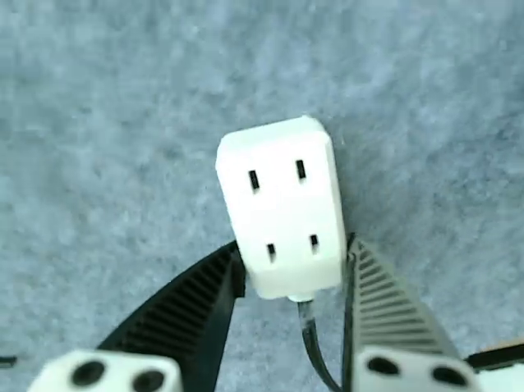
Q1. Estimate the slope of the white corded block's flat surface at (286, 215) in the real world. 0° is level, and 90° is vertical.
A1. 6°

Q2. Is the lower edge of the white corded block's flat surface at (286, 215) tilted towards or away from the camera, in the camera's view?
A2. away

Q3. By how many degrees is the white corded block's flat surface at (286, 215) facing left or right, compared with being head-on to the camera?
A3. right by 5°

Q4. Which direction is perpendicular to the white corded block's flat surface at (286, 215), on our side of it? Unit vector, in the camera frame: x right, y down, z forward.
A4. [0.01, 0.44, -0.90]

